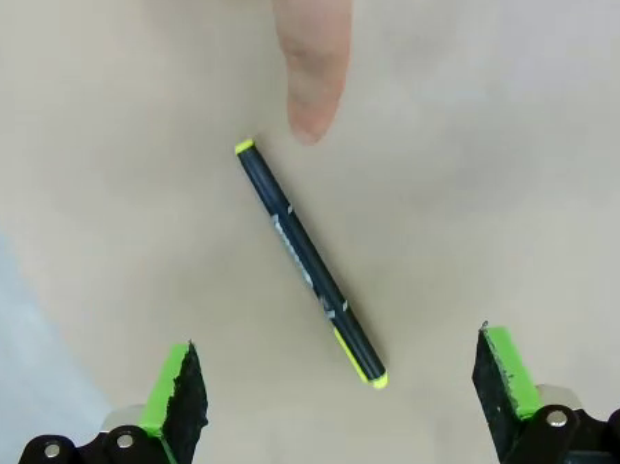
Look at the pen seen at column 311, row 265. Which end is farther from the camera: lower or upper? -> lower
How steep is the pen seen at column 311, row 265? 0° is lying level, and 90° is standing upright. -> 1 deg
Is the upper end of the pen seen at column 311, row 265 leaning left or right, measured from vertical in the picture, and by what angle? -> 29 deg left
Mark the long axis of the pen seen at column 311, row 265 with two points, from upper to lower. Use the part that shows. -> column 242, row 142 and column 381, row 388
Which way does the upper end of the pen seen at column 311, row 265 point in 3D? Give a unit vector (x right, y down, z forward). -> (-0.47, -0.85, -0.22)
